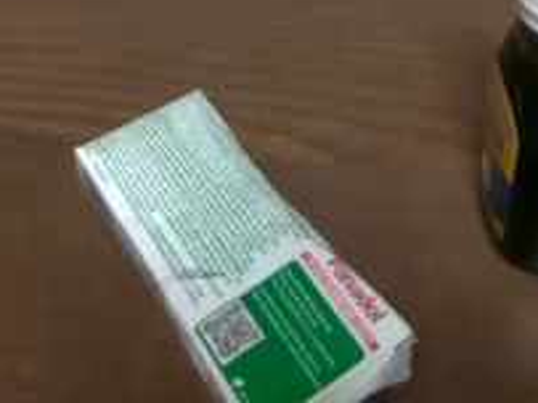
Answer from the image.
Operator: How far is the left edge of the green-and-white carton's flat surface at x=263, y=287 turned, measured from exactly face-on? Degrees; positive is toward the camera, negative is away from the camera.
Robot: -6
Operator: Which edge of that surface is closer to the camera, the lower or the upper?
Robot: The lower edge
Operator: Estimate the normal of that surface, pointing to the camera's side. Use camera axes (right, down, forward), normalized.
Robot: [-0.08, -0.55, -0.83]
